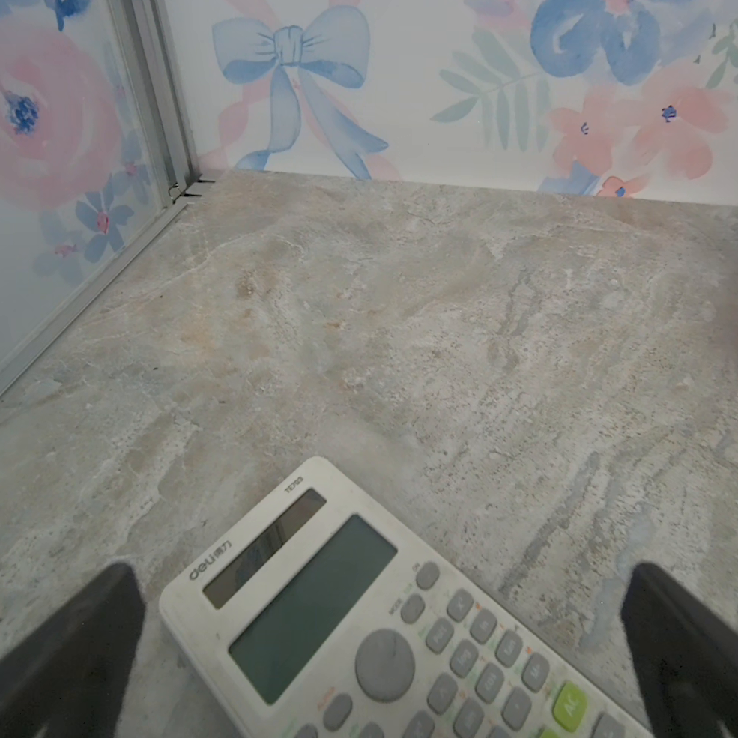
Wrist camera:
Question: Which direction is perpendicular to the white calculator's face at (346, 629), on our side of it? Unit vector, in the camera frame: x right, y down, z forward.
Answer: (-0.04, -0.72, -0.69)

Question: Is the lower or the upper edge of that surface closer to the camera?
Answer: lower

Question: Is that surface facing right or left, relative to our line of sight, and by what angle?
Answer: 4 degrees left

